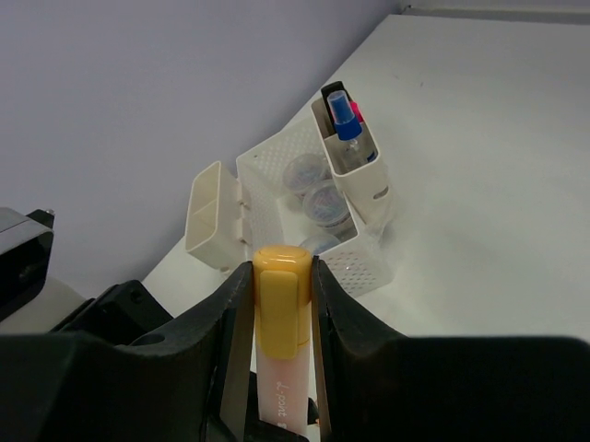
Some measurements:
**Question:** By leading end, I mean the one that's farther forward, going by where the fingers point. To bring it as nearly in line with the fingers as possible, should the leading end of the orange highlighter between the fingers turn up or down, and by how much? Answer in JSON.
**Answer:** {"turn": "down", "degrees": 67}

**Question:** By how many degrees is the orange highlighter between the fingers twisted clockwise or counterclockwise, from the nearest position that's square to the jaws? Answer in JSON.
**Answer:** {"direction": "clockwise", "degrees": 3}

